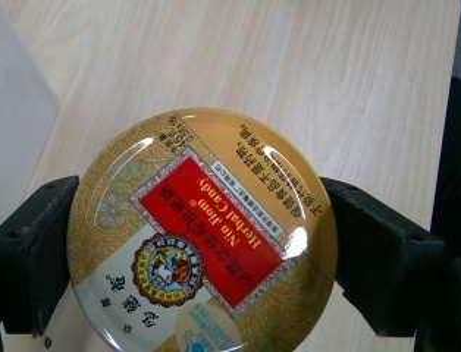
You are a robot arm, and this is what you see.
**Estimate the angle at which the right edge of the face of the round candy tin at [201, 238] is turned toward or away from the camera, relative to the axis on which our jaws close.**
0°.

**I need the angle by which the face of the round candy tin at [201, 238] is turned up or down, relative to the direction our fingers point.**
Up by 23°.

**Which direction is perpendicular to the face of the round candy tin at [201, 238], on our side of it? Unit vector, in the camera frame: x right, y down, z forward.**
[0.19, -0.10, -0.98]

